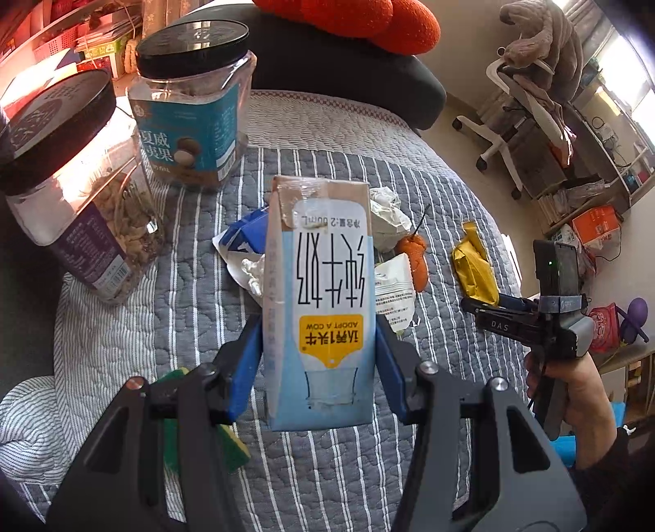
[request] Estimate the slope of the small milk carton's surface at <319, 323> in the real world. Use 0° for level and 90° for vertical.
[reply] 16°.
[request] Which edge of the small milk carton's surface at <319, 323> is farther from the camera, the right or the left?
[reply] Right.
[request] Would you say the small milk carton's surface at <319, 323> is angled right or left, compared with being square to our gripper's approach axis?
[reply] Right.
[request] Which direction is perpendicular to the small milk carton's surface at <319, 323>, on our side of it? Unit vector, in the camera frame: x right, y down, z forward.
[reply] (0.19, -0.13, -0.97)
